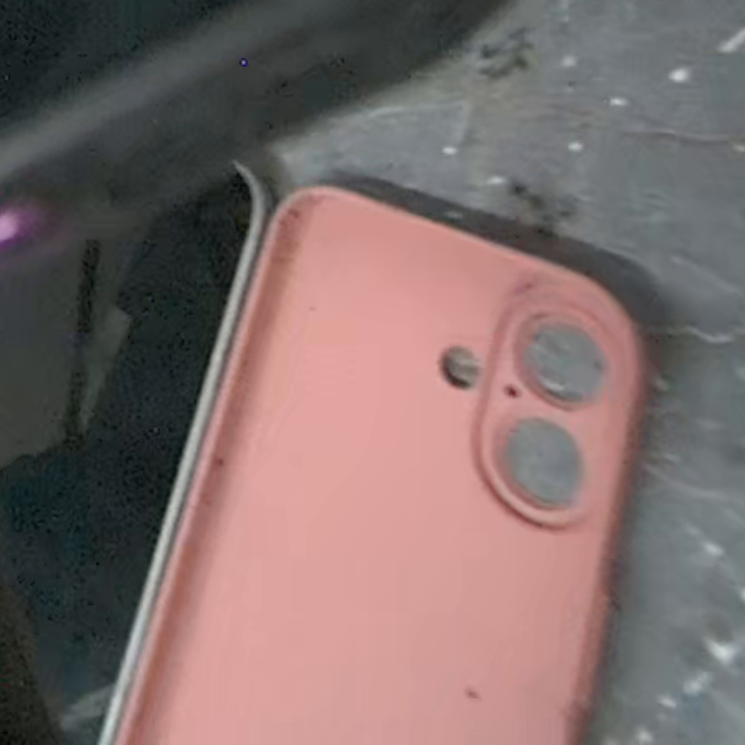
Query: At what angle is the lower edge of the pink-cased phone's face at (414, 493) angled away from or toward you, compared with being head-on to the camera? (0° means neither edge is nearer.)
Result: 5° toward me.
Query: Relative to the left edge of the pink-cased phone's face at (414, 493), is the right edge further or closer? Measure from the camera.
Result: Closer.
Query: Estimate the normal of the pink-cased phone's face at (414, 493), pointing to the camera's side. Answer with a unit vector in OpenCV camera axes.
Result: [-0.31, -0.15, -0.94]
